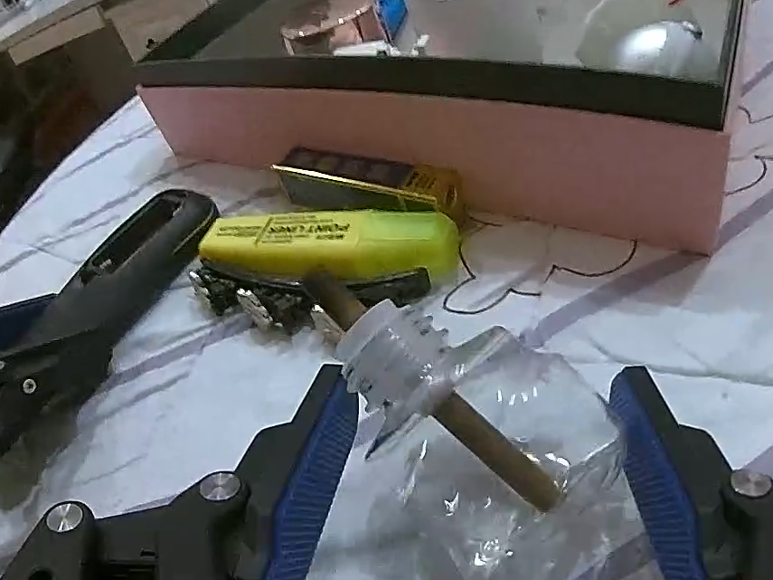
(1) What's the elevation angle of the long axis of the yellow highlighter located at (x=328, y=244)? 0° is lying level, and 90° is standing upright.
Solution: 1°
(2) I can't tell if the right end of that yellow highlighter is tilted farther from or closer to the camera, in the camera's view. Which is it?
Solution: closer to the camera
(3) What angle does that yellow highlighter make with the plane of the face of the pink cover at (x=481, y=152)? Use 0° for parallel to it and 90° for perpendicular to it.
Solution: 17°
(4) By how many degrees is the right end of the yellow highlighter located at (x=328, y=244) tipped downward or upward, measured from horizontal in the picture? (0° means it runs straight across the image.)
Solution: 2° upward
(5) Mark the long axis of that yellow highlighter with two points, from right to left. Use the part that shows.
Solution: (x=458, y=240) and (x=199, y=248)
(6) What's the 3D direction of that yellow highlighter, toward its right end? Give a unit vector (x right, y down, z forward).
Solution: (0.91, 0.00, -0.41)
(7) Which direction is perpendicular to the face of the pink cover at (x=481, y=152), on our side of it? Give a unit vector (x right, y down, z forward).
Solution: (-0.52, 0.72, -0.45)
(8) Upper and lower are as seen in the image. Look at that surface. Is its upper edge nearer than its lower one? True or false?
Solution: true
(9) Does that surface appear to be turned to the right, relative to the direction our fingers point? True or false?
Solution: false
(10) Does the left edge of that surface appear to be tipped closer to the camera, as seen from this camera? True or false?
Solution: false
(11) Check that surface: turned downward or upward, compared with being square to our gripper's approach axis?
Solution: downward
